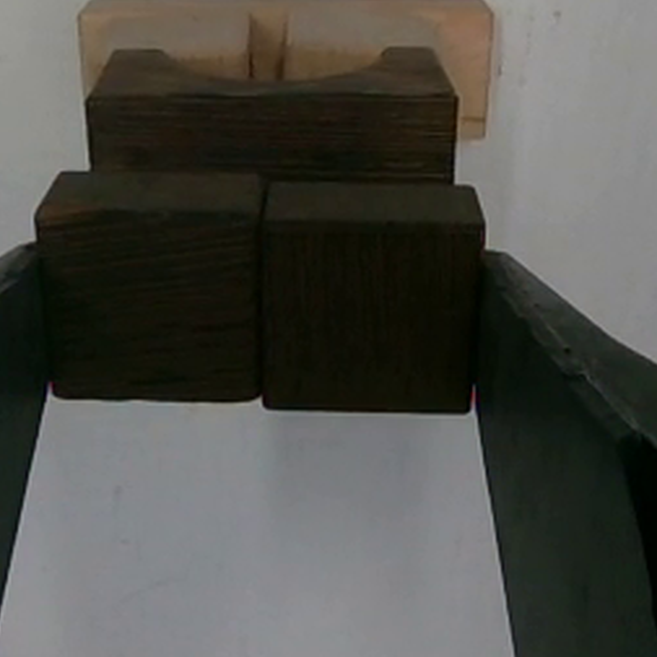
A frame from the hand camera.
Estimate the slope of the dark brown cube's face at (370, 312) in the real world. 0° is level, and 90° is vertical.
5°.
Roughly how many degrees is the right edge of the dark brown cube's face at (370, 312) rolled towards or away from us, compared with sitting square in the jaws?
0°.
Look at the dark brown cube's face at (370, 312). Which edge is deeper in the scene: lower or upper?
Lower.
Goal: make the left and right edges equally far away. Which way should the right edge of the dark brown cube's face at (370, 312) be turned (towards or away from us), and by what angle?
Turn it towards us by 3°.
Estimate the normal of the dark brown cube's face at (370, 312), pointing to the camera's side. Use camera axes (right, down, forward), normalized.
x=0.01, y=0.44, z=-0.90
